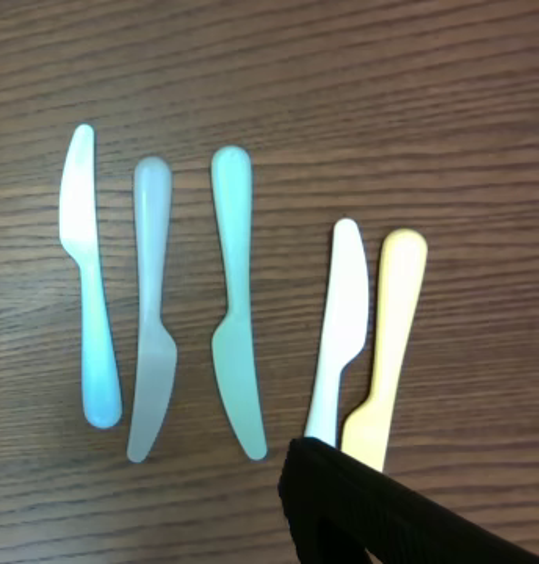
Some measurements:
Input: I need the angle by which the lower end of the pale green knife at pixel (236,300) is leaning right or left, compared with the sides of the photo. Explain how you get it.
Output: Ends: lower (239,458); upper (233,146)
Result: right by 1°
